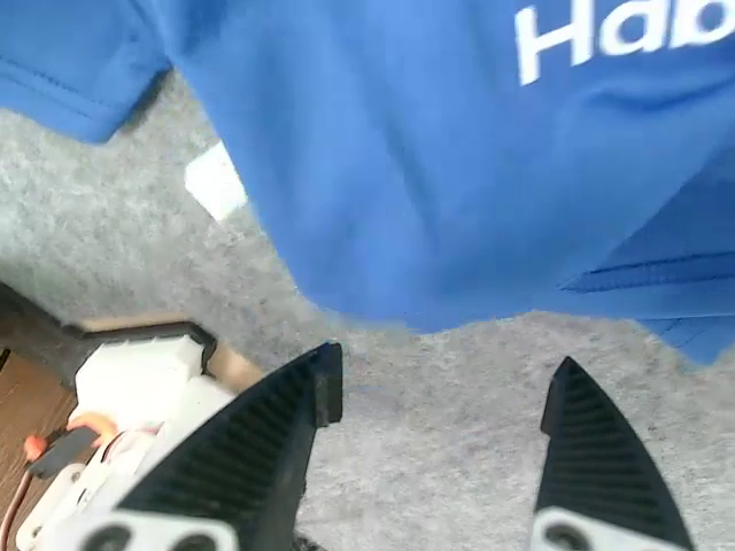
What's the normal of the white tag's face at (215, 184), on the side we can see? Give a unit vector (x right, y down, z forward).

[-0.17, 0.57, -0.81]

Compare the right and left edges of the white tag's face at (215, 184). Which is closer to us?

the right edge

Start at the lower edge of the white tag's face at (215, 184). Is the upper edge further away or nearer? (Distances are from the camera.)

nearer

